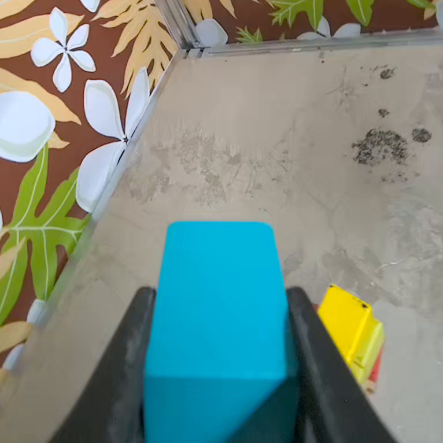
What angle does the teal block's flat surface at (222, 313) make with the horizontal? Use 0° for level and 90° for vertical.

30 degrees

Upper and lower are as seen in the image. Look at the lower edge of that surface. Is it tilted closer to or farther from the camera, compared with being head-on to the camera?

closer to the camera

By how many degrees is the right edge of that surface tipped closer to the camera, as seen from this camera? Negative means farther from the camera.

-2

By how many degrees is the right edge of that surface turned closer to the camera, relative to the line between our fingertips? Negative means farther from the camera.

-1

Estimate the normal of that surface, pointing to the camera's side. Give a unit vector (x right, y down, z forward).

x=0.03, y=-0.77, z=-0.64

